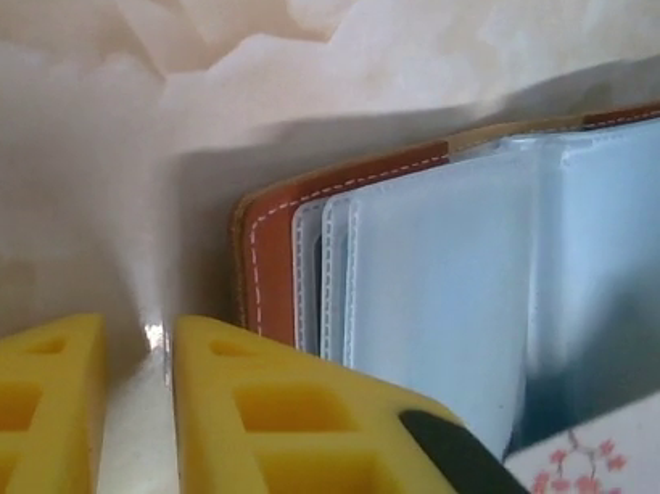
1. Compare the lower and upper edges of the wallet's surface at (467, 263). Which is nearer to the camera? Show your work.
Normal (right, down, forward): [0.68, 0.24, -0.69]
Result: upper
